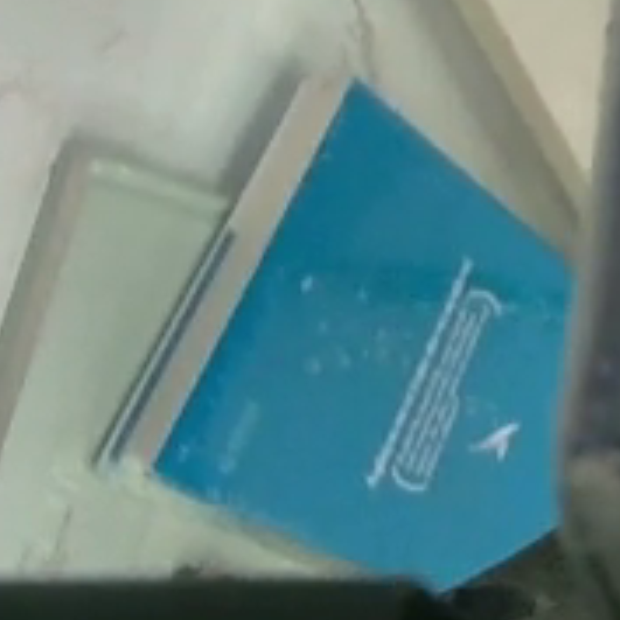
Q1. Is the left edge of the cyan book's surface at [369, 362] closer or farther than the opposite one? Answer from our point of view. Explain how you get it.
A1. Normal (right, down, forward): (0.66, 0.08, -0.75)
Result: Closer.

